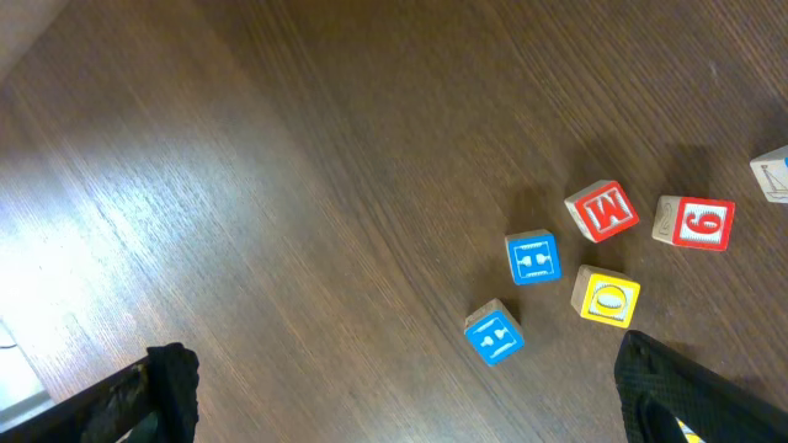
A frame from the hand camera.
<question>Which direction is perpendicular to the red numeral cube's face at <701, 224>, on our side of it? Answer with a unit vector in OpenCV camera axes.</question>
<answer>[-0.22, 0.09, -0.97]</answer>
